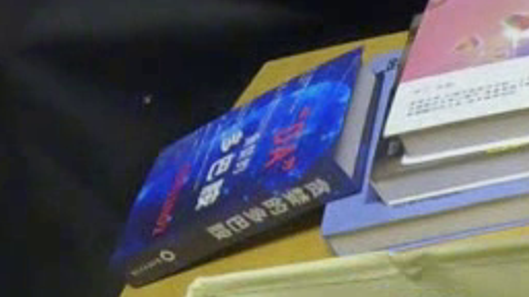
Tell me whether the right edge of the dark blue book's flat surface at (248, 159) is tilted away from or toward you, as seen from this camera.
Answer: Toward me.
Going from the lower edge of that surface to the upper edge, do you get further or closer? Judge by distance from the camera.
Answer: Further.
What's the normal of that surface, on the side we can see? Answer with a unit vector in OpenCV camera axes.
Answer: (-0.64, -0.63, -0.43)
